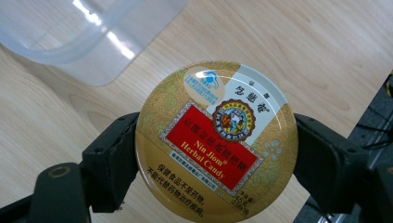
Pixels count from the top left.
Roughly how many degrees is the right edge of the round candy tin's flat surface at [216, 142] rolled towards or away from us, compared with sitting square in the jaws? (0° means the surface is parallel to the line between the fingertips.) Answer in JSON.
{"direction": "none", "degrees": 0}

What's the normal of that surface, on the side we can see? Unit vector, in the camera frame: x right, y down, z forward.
[0.01, -0.01, -1.00]

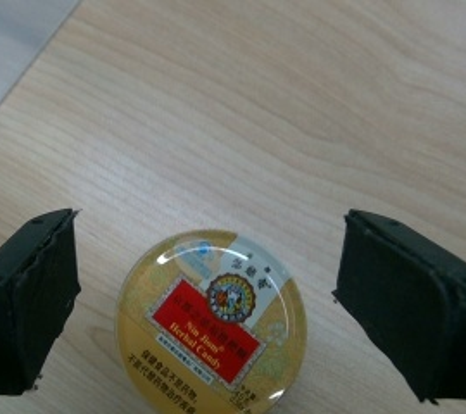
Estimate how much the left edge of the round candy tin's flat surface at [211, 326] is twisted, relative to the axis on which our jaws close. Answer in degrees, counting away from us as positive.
-1

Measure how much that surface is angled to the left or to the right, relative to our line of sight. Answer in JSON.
{"direction": "right", "degrees": 7}

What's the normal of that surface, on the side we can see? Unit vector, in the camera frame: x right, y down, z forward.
[0.17, -0.29, -0.94]

